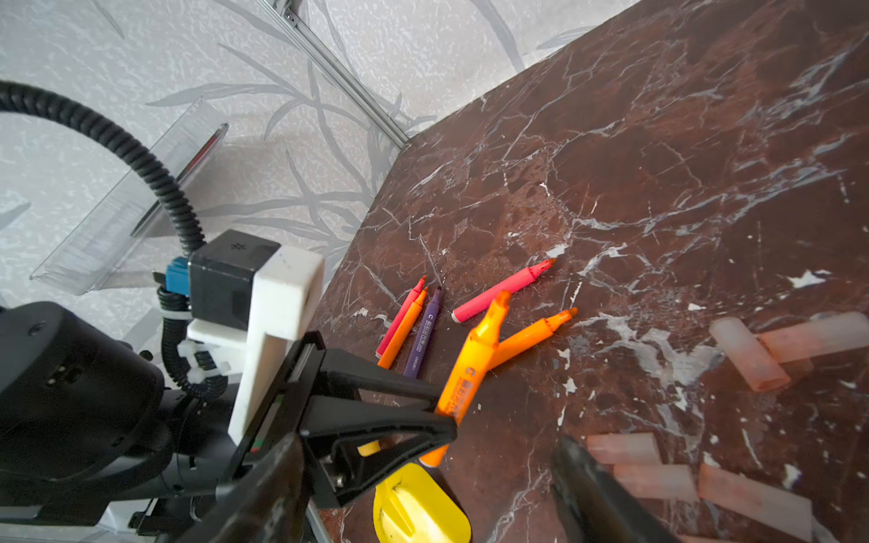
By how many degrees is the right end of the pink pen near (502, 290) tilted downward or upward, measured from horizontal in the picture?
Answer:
30 degrees up.
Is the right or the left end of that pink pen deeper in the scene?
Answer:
Left.
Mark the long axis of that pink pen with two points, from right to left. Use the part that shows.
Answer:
(555, 259) and (452, 318)
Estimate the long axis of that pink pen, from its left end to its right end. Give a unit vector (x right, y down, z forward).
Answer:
[0.76, -0.49, -0.43]
